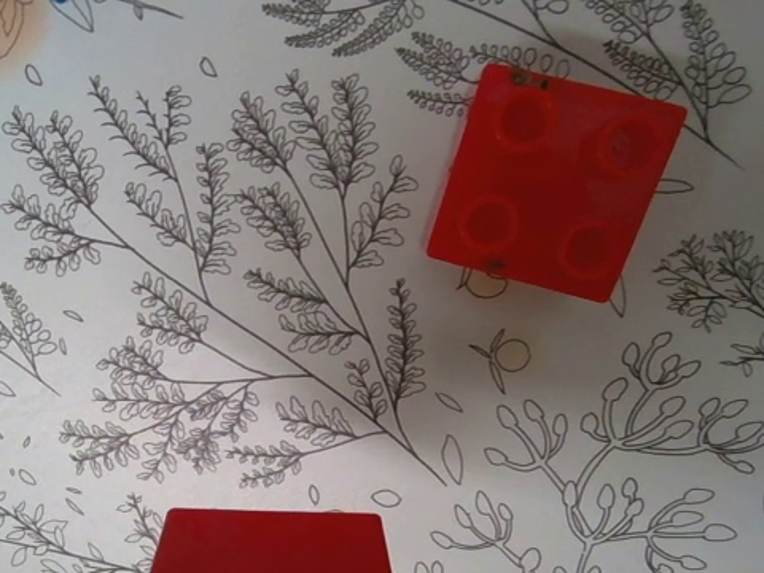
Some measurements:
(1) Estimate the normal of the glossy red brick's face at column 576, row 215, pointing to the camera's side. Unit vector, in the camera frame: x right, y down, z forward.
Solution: (0.05, 0.14, -0.99)
